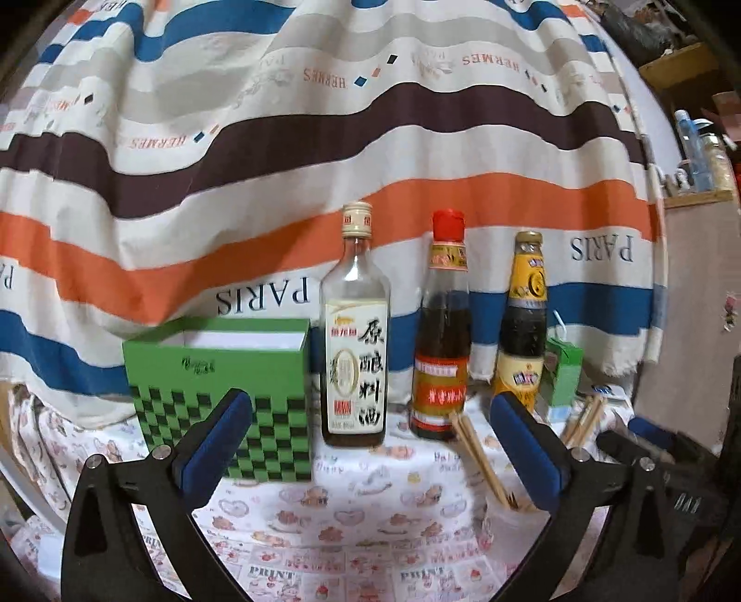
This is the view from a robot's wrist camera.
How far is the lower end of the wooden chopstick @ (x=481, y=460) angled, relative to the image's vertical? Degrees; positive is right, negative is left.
30
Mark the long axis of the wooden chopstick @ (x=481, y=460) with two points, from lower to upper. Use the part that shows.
(x=508, y=509) and (x=453, y=412)
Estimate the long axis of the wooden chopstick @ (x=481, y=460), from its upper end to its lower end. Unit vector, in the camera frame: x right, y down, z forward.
x=0.51, y=0.84, z=-0.17
